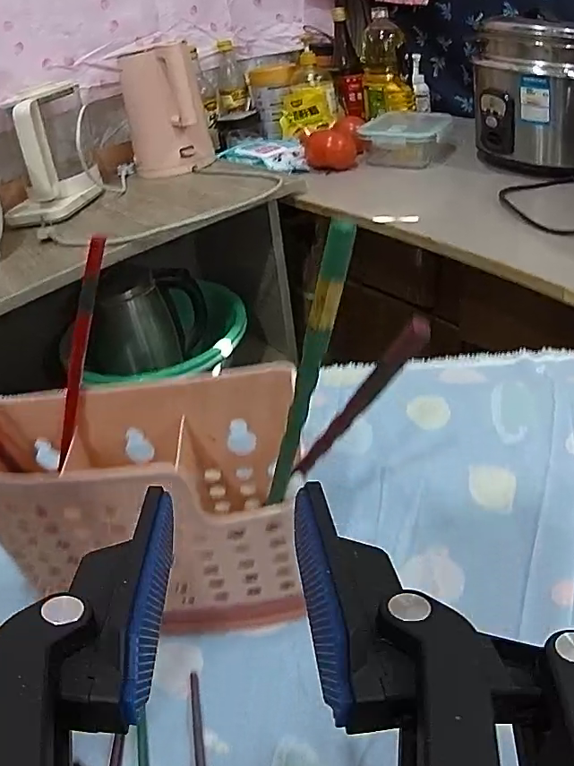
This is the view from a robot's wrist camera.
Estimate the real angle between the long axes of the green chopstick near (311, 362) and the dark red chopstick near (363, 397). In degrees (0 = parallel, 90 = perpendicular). 15°
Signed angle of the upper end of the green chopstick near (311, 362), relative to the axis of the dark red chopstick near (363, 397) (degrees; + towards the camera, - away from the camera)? -4
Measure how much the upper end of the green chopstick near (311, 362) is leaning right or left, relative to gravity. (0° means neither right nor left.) right by 16°
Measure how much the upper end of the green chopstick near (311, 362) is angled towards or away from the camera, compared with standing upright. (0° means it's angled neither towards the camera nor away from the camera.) towards by 5°
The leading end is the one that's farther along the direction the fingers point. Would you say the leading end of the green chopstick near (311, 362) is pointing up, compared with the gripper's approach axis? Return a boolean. false
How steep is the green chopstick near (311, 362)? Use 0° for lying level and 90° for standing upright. 73°
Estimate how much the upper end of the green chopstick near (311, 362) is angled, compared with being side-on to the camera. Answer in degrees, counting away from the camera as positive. -43
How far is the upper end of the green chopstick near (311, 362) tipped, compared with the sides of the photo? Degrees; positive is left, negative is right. -14
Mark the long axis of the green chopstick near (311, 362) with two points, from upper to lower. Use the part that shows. (345, 219) and (273, 504)
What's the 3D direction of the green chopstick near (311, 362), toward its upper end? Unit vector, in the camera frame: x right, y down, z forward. (0.16, -0.72, -0.68)
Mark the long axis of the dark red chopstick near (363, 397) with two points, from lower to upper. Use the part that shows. (297, 473) and (427, 320)
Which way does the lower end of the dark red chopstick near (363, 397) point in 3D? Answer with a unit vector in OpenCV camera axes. (-0.37, 0.57, 0.73)
